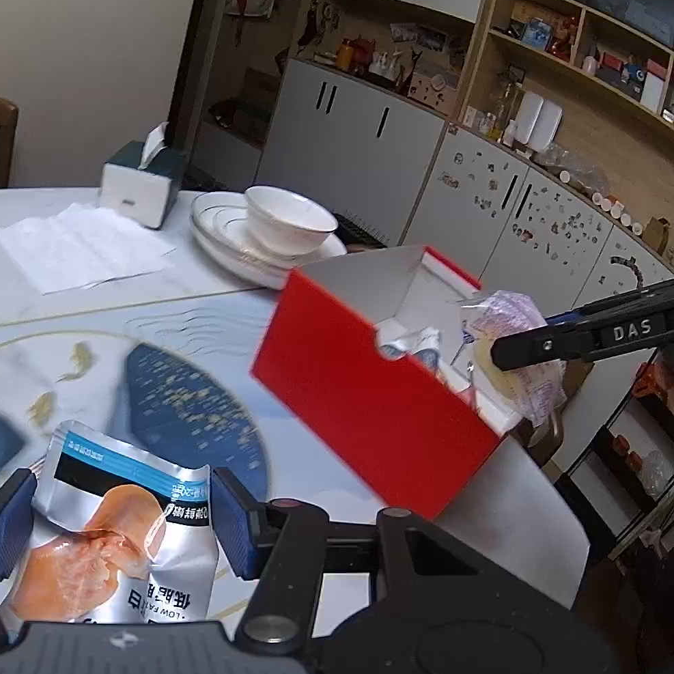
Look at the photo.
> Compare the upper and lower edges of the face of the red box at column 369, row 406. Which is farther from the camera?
Lower
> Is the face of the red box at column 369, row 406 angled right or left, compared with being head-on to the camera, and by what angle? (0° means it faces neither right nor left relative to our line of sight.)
31° left
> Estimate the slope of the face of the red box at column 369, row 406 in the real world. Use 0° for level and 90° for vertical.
90°
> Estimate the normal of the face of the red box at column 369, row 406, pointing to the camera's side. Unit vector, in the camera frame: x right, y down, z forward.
[-0.54, 0.21, -0.82]
